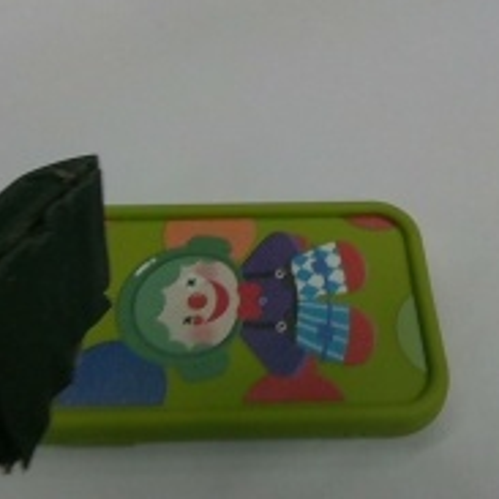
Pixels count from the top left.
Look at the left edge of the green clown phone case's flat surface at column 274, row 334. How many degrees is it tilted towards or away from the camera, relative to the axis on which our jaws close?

1° towards.

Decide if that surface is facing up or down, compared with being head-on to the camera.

Up.

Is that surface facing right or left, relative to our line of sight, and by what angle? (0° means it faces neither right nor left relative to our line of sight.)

0°.

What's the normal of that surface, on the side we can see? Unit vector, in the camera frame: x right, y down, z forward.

[-0.03, -0.53, -0.85]

